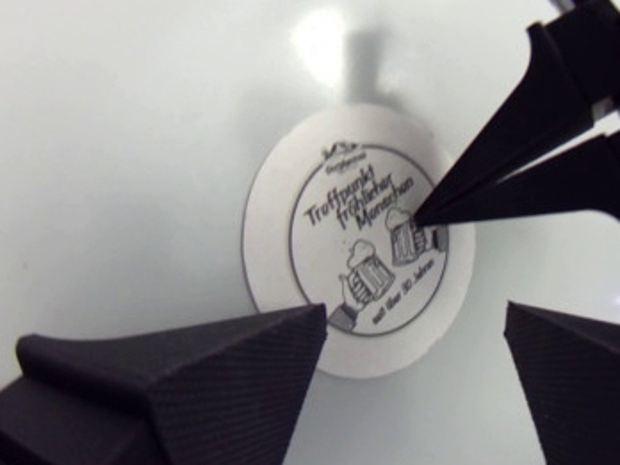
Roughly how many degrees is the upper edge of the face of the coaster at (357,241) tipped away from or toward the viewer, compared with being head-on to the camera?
1° toward

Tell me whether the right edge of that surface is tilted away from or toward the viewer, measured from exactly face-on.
away

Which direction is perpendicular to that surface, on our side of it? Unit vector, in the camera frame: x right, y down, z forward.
[0.40, -0.01, -0.92]

